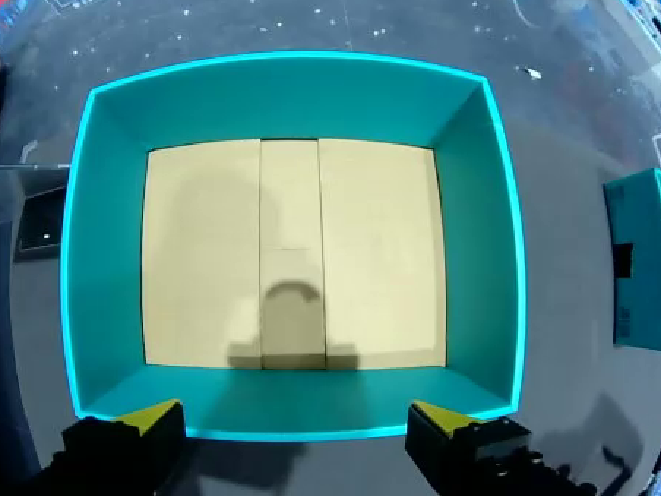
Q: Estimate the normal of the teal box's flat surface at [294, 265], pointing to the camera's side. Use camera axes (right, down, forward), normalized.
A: (0.10, -0.14, -0.99)
